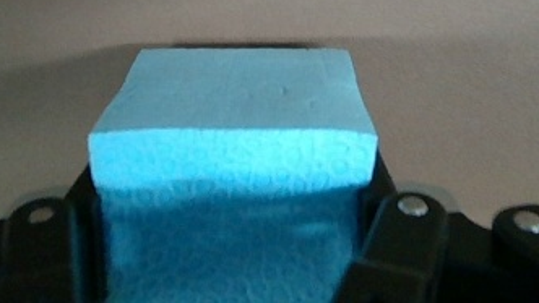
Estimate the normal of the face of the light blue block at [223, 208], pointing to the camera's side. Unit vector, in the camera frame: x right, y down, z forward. x=-0.02, y=0.40, z=-0.92
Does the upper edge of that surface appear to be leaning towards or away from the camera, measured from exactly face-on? towards the camera
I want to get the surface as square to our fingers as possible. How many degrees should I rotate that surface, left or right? 0 degrees
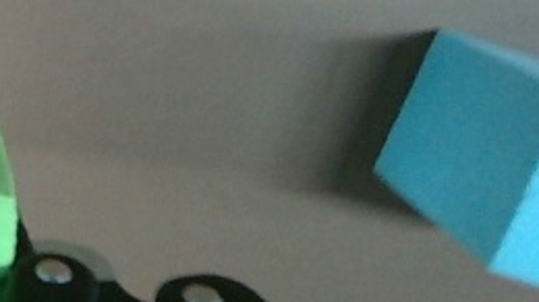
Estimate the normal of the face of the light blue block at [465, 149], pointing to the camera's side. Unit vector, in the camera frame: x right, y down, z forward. x=-0.86, y=-0.25, z=-0.45
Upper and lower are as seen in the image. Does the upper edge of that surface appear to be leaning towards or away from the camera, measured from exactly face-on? away from the camera
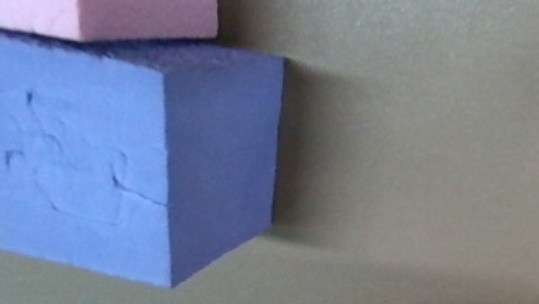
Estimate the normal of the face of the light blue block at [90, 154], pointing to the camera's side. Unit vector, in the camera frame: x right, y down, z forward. x=-0.48, y=0.21, z=-0.85
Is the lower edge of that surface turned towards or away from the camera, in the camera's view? away from the camera
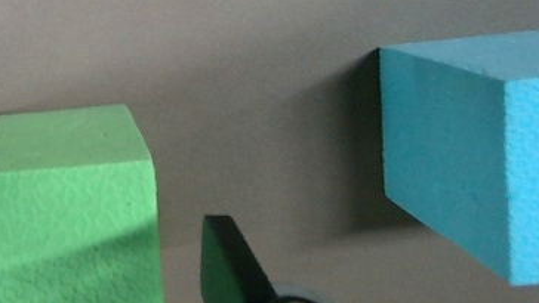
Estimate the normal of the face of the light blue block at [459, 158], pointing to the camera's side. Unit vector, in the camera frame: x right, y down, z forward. x=-0.96, y=0.12, z=-0.27
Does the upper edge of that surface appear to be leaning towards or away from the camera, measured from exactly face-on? towards the camera
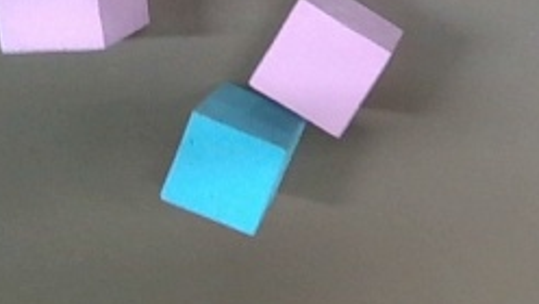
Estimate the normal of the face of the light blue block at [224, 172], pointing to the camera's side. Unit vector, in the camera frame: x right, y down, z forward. x=-0.27, y=0.34, z=-0.90
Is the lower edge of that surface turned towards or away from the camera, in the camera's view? away from the camera
